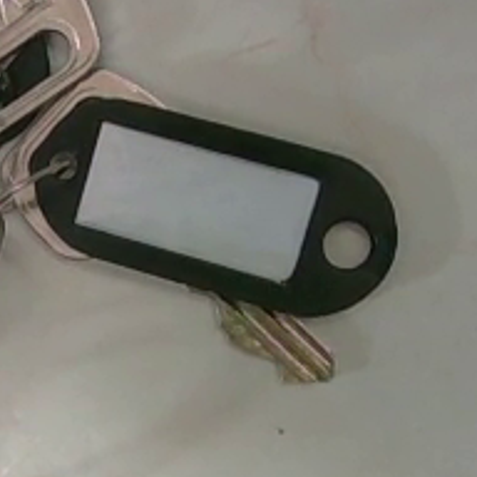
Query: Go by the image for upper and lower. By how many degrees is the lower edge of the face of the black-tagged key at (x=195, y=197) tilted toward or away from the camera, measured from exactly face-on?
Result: Away by 4°
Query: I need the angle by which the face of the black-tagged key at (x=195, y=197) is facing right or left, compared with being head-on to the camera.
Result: Left by 4°
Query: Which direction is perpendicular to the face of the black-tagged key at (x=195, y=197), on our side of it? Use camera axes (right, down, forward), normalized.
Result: x=-0.03, y=0.11, z=-0.99
